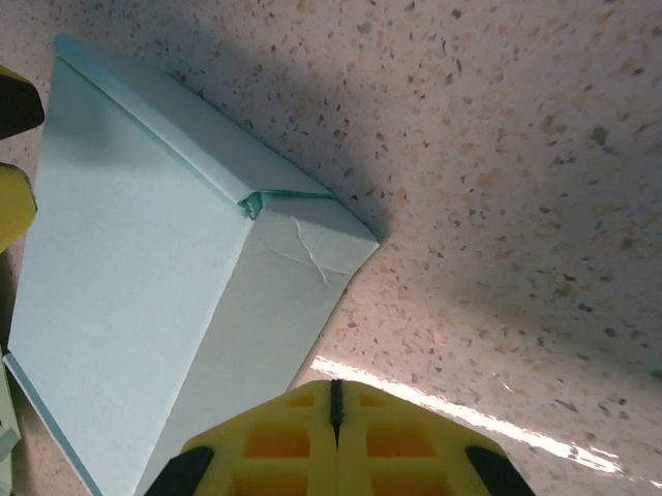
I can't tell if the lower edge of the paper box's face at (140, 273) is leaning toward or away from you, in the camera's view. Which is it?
Away
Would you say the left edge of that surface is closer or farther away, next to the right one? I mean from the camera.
Farther away
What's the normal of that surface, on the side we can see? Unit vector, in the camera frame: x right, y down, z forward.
[-0.53, 0.12, -0.84]
